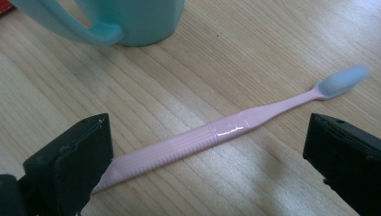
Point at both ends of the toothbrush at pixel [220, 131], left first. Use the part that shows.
[89, 181] and [370, 73]
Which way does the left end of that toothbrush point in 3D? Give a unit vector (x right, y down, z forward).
[-0.93, 0.33, -0.14]
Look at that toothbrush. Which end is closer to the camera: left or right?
Left.
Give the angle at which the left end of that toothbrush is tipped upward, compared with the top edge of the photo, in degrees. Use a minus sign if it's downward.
-21
